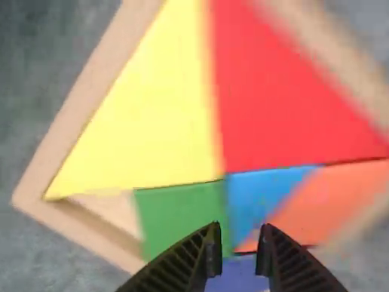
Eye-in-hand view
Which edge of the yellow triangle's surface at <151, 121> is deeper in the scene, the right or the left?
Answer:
Left
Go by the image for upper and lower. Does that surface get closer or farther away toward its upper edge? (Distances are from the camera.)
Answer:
Closer
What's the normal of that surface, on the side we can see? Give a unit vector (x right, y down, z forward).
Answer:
(-0.10, 0.36, -0.93)
